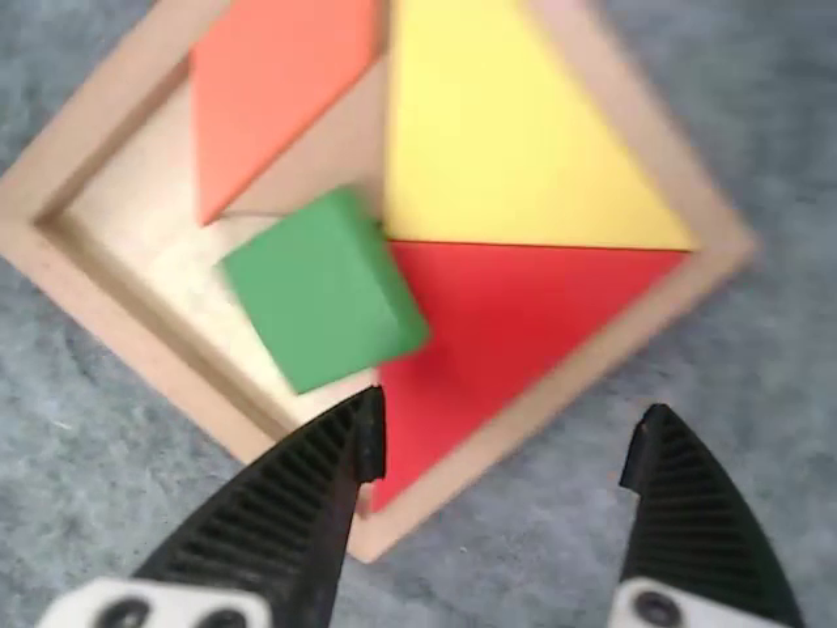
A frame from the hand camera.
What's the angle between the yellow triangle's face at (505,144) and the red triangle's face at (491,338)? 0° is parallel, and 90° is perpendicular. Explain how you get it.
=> Normal (right, down, forward): [0.04, 0.28, -0.96]
Other normal: [0.02, 0.31, -0.95]
Result: 2 degrees
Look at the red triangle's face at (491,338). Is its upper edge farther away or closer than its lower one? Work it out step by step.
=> Normal (right, down, forward): [0.02, 0.31, -0.95]
Result: Closer
